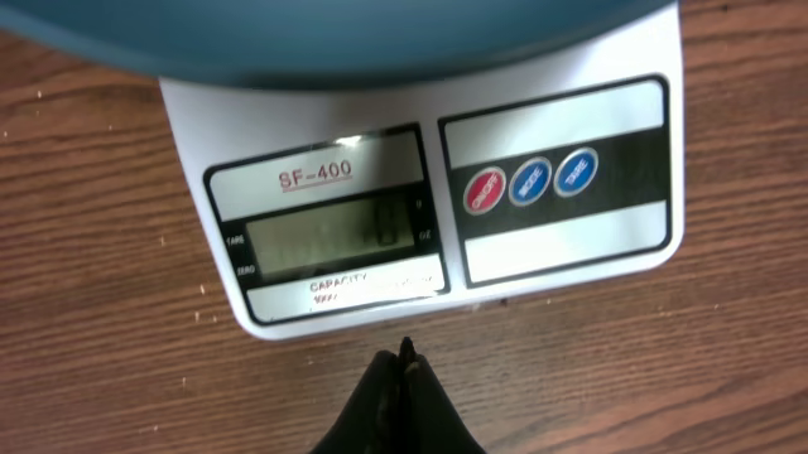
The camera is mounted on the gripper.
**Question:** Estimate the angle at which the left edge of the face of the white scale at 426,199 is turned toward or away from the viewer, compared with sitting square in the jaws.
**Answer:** toward by 1°

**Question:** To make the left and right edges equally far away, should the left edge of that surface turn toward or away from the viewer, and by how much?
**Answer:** turn it away from the viewer by 4°

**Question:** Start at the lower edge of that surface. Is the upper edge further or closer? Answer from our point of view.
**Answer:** closer

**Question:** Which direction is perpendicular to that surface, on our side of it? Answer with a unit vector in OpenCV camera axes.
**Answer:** [0.01, 0.27, -0.96]

